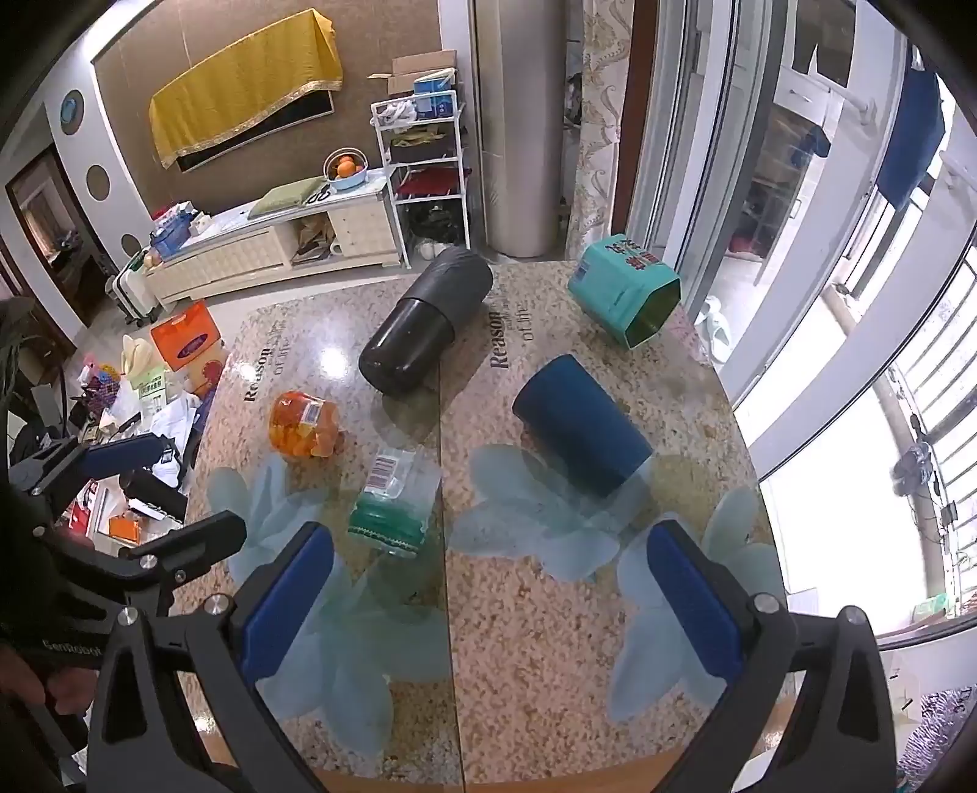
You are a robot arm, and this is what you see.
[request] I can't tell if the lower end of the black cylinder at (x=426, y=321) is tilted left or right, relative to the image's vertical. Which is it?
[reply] Left.
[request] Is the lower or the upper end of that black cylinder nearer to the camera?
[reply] Lower.
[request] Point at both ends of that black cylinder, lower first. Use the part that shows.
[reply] (x=381, y=392) and (x=473, y=252)
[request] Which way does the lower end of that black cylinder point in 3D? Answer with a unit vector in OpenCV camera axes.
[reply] x=-0.43, y=0.84, z=-0.34
